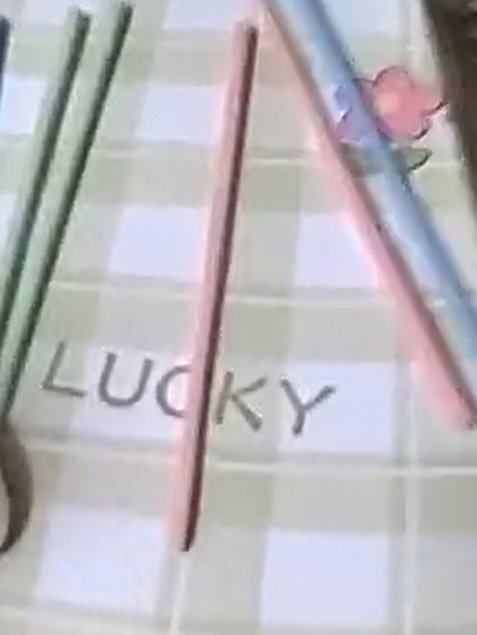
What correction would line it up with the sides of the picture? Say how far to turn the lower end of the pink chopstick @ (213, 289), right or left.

Turn it 7° right.

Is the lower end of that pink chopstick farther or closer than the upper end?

Closer.

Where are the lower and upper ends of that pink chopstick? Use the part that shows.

(180, 552) and (246, 22)

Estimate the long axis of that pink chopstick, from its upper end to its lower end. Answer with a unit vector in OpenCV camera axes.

[-0.09, 0.87, -0.48]

